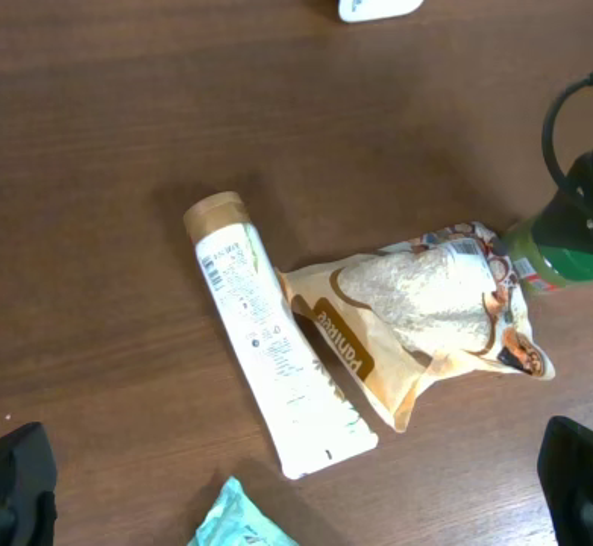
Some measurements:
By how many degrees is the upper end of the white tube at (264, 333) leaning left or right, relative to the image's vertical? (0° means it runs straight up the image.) Left by 24 degrees
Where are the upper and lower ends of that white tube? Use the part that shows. (204, 199) and (327, 472)
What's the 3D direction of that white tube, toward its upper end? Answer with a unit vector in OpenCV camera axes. (-0.42, -0.90, 0.15)
